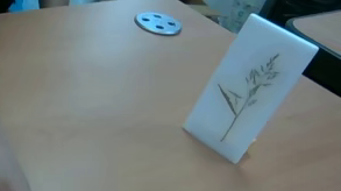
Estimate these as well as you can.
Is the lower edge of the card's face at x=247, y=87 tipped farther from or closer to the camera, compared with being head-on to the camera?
farther
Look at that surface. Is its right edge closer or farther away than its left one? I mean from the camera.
closer
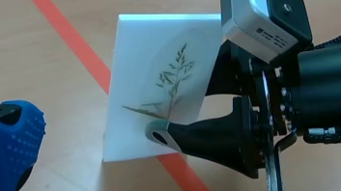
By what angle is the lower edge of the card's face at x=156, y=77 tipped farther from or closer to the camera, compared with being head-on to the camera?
43° farther
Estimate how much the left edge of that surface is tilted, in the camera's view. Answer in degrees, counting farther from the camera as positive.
-15
